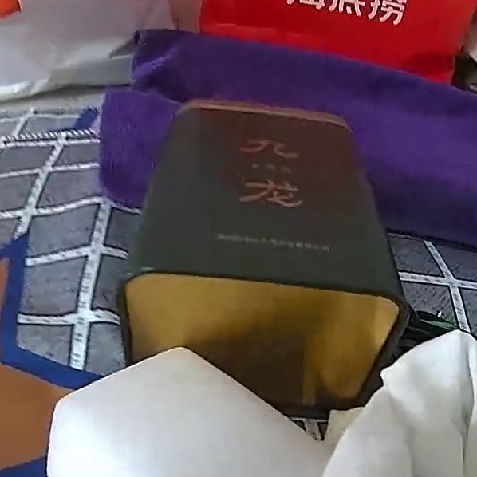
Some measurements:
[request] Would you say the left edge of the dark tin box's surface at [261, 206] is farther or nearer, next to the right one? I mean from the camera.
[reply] Nearer
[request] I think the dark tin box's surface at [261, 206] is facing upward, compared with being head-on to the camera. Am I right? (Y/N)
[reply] Y
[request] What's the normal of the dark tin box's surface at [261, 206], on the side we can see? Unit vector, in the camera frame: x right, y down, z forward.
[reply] x=0.10, y=-0.78, z=-0.61
